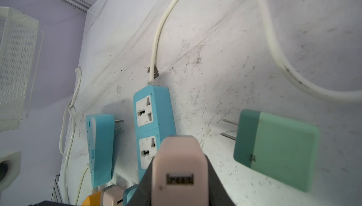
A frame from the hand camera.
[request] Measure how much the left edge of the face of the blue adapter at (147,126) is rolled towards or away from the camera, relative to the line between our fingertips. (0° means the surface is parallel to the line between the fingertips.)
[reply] 39° away
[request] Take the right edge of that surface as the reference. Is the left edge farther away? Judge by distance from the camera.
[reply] yep
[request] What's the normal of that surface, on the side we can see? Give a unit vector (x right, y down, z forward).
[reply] (-0.60, -0.06, -0.79)
